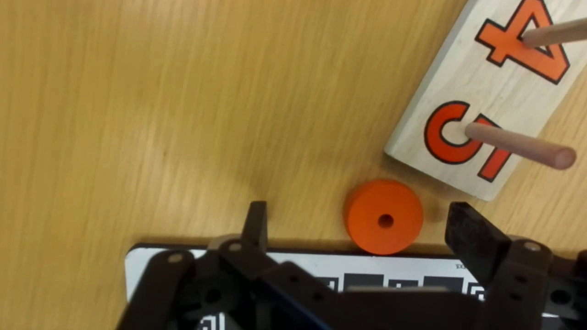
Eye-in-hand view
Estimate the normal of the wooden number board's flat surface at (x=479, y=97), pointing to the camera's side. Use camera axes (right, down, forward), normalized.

x=-0.01, y=0.28, z=-0.96

